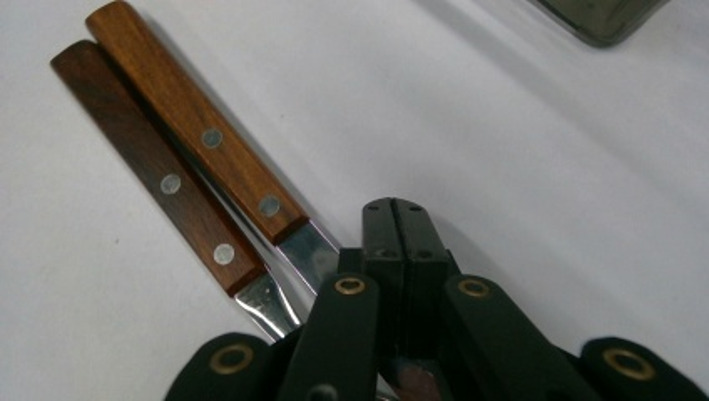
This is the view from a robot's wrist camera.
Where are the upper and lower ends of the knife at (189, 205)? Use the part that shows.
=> (63, 48) and (291, 331)
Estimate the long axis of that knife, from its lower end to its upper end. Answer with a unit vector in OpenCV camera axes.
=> (-0.65, -0.75, 0.10)
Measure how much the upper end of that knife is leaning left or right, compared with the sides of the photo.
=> 39° left
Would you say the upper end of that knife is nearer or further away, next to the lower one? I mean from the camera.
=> Further away
